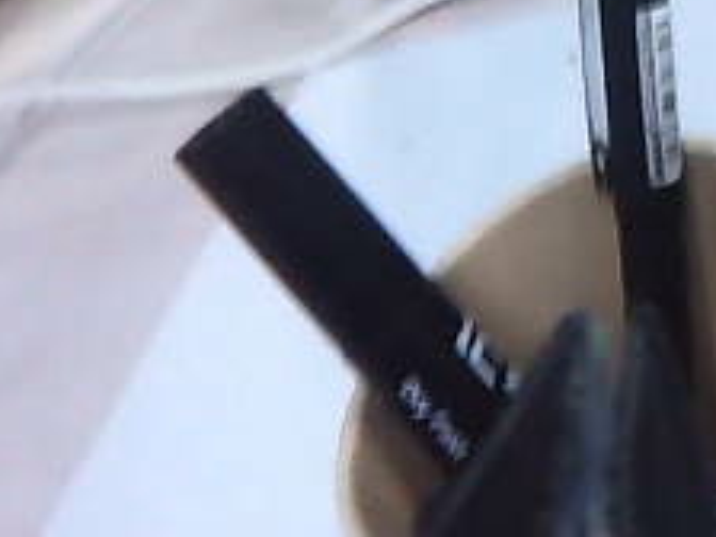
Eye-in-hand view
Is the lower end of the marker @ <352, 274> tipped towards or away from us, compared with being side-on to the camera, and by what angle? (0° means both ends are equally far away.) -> Away by 6°.
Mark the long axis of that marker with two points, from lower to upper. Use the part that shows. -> <489, 436> and <218, 116>
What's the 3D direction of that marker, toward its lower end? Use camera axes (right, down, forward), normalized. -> x=0.66, y=0.75, z=0.10
